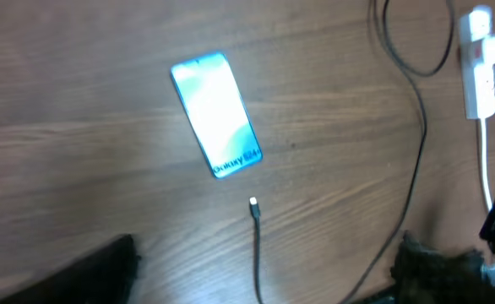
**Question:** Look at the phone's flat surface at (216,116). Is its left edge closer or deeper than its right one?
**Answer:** closer

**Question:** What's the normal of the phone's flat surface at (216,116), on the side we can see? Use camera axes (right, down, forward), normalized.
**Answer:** (0.27, 0.09, -0.96)

